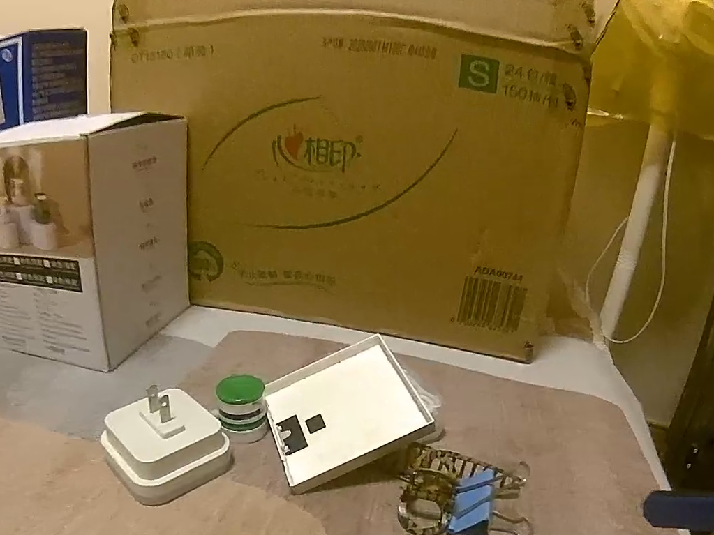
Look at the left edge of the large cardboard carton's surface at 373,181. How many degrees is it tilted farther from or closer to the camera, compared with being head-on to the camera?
8 deg farther
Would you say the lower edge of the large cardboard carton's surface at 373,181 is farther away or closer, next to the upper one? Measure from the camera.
Farther away
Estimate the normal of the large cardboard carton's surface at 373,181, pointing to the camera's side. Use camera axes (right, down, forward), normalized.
[-0.16, 0.31, -0.94]
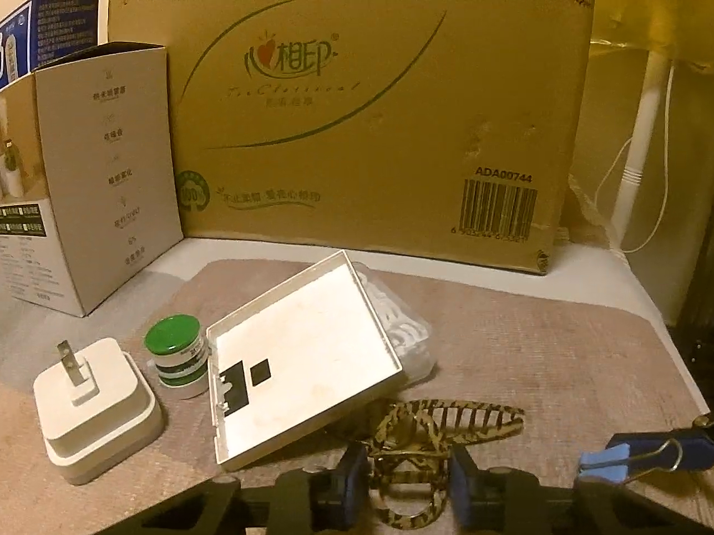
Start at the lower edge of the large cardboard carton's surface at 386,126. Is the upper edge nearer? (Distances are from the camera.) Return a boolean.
True
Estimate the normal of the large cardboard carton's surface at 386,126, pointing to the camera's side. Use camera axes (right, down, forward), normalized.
[-0.24, 0.46, -0.86]
